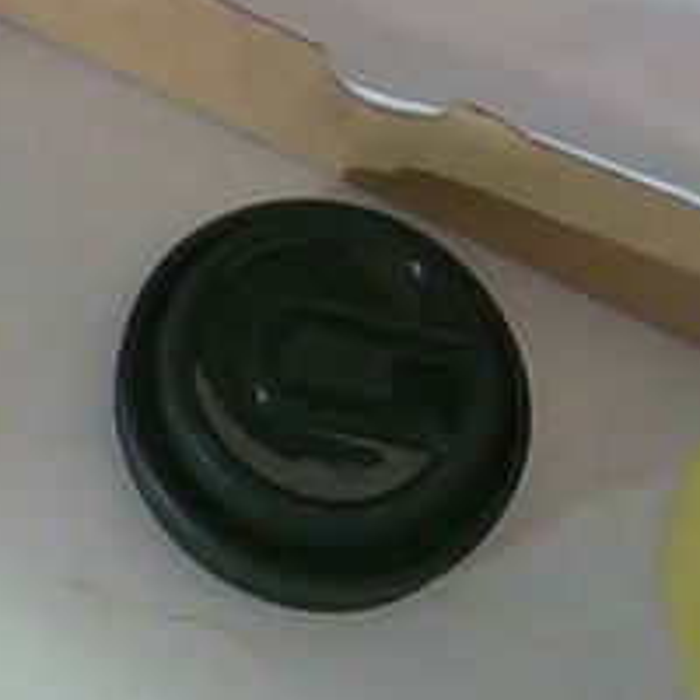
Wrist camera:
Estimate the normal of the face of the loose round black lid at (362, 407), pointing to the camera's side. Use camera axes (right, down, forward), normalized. (0.13, -0.36, -0.93)
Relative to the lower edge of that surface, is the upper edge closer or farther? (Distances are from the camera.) Farther.
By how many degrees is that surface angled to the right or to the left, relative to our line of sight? To the right by 8 degrees.
